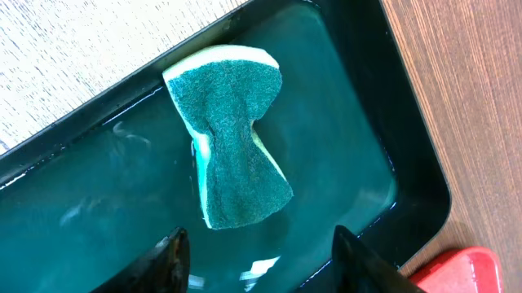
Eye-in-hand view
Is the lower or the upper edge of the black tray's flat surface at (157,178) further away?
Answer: the lower edge
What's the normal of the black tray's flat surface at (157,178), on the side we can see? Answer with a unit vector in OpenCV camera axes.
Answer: [0.32, 0.18, -0.93]
